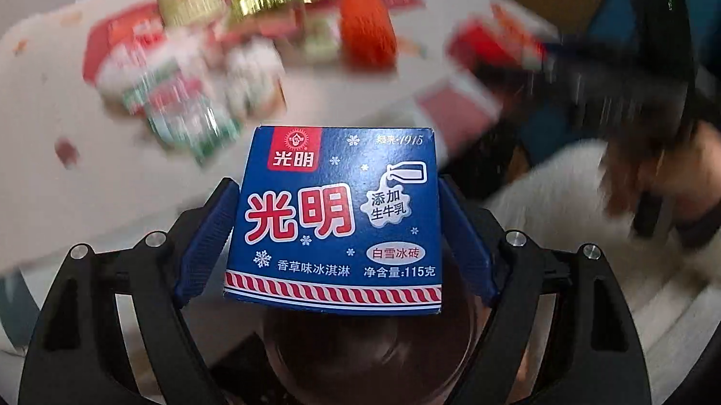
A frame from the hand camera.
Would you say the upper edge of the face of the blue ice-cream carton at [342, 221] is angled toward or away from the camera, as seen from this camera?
away from the camera

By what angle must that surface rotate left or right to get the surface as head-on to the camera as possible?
turn it right by 4°

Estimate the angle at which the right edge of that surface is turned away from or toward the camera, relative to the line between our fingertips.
toward the camera by 6°

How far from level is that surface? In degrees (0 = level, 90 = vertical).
13°

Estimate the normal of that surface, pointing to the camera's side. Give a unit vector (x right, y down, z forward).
[-0.01, -0.33, -0.94]

